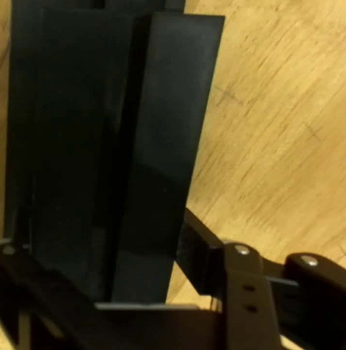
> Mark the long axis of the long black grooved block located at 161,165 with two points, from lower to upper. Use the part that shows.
139,308 and 185,12
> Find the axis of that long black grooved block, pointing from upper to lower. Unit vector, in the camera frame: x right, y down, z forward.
x=-0.15, y=0.94, z=0.30
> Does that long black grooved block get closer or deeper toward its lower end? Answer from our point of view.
Deeper.
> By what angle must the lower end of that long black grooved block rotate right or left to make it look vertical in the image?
Turn it right by 9 deg.
